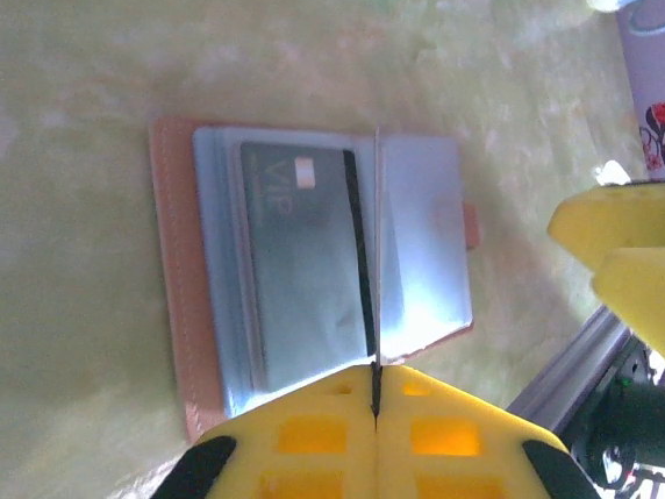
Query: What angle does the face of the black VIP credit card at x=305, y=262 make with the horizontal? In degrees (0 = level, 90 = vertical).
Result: 1°
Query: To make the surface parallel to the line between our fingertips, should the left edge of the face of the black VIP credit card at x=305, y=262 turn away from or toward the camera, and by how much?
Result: turn it 45° away from the camera
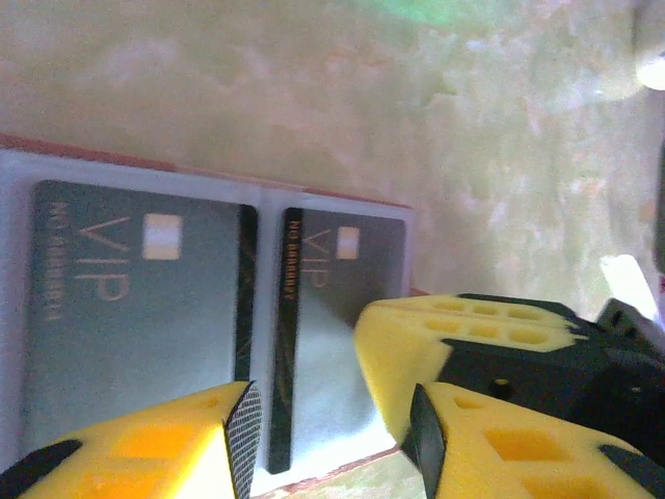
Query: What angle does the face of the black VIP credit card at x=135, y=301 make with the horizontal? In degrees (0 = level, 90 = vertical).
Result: 2°
